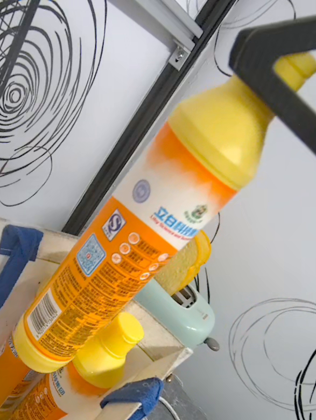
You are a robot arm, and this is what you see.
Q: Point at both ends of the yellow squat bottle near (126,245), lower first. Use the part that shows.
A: (23,363) and (256,95)
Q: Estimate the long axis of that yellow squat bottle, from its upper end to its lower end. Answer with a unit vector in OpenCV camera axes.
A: x=-0.65, y=0.70, z=0.29
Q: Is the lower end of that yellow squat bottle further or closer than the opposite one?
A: further
